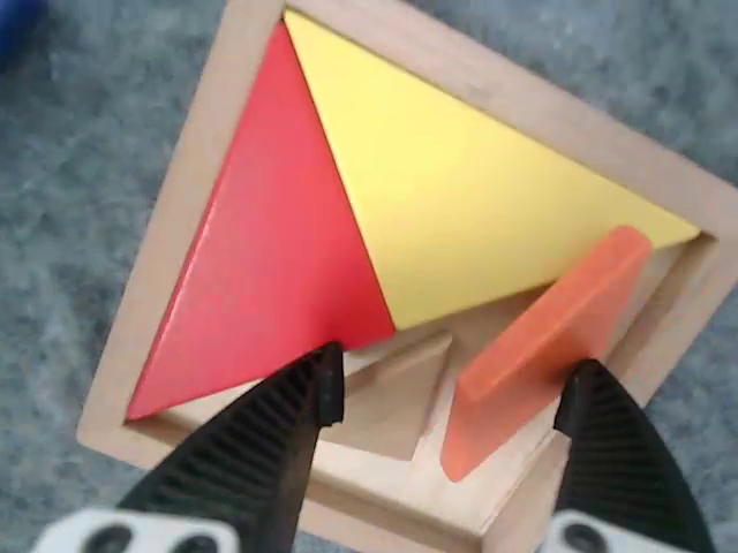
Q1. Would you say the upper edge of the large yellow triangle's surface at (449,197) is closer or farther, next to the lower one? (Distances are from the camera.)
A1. closer

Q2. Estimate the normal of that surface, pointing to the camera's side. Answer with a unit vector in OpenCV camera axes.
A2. x=-0.02, y=0.29, z=-0.96

